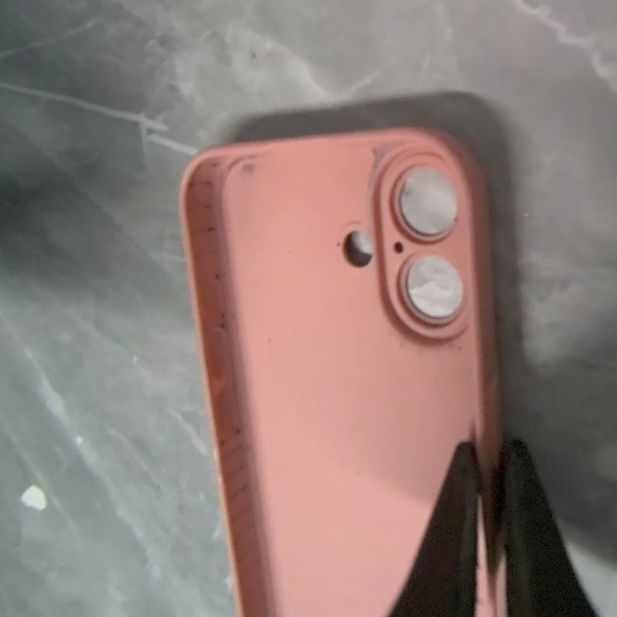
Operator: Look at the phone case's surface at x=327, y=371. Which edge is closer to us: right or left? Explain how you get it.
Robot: Normal (right, down, forward): x=-0.59, y=0.34, z=-0.73
Result: The right edge.
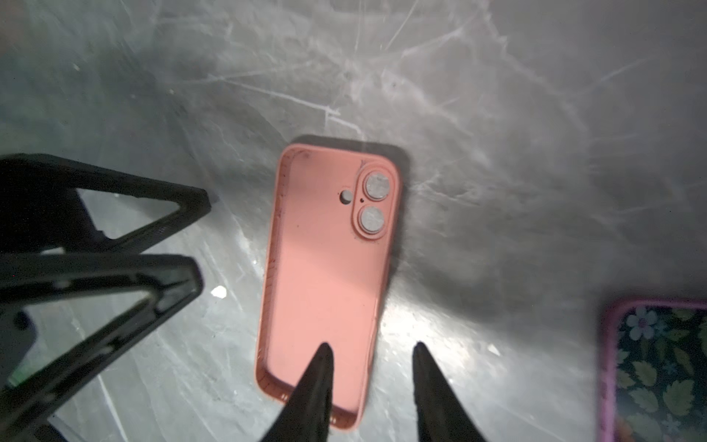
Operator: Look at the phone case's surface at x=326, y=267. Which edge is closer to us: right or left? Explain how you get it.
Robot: Normal (right, down, forward): x=-0.34, y=0.09, z=-0.93
Result: The right edge.
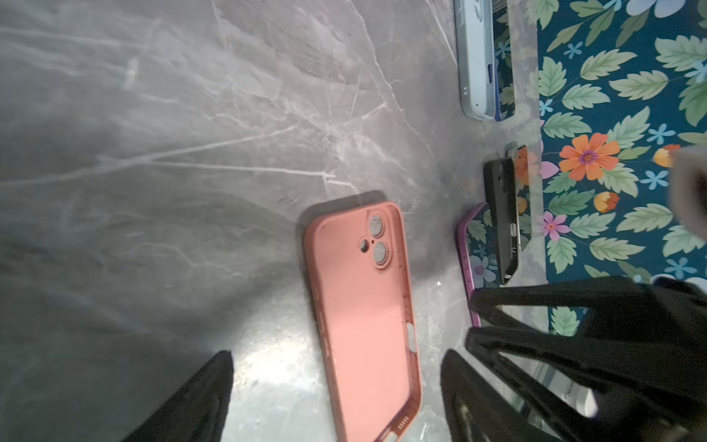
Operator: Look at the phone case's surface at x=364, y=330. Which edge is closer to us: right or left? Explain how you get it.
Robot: Normal (right, down, forward): x=0.68, y=0.00, z=-0.73
Result: The left edge.
